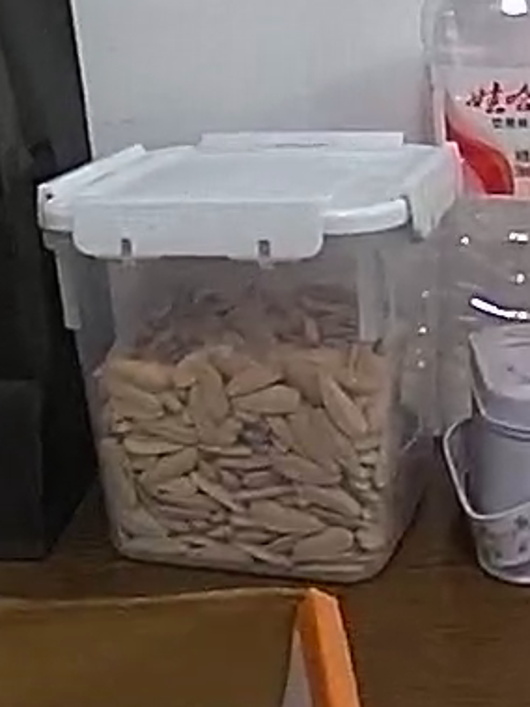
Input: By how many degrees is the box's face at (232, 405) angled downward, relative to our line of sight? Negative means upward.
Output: 23
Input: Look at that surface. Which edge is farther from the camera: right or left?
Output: The left edge.
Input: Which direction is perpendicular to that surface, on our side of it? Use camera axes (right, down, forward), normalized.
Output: x=-0.26, y=0.34, z=-0.90
